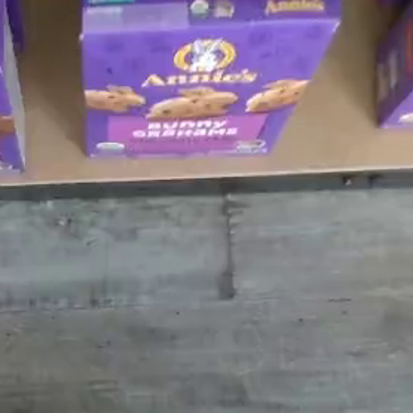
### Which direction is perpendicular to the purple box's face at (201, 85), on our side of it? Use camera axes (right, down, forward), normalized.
x=0.05, y=0.96, z=-0.29

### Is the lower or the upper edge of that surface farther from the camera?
the lower edge

